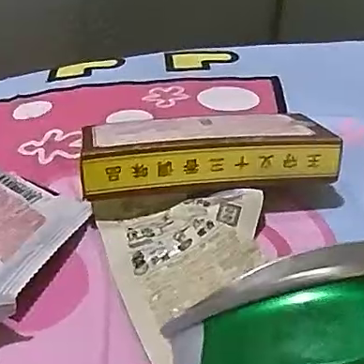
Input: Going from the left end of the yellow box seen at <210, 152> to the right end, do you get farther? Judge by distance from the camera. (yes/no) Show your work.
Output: Ends: right <341, 148>; left <79, 164>
Axis, left to right (right, down, forward): [0.98, -0.07, 0.18]
Result: yes
